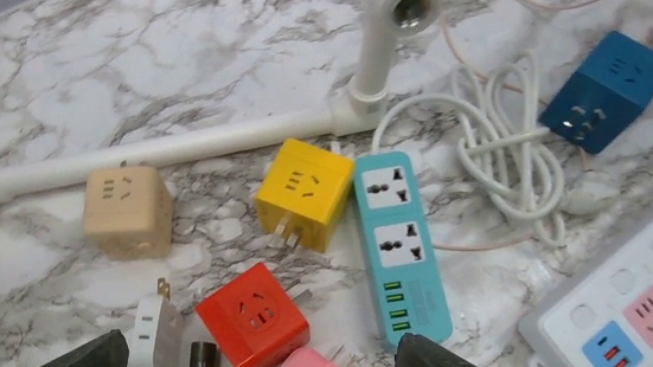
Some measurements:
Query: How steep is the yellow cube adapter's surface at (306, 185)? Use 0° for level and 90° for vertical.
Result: 1 degree
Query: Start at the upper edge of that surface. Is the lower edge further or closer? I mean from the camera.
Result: closer
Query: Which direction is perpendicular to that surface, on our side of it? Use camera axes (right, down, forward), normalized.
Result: [0.01, -0.50, -0.86]
